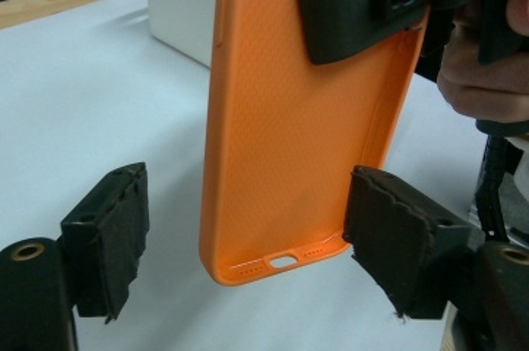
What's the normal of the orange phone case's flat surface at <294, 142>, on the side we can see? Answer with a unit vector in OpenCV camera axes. (0.50, 0.43, -0.75)
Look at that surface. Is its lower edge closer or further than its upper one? further
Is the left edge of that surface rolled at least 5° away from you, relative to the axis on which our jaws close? no
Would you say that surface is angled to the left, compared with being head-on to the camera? no
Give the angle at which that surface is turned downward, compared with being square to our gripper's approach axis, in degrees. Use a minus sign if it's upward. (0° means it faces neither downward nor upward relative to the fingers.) 11
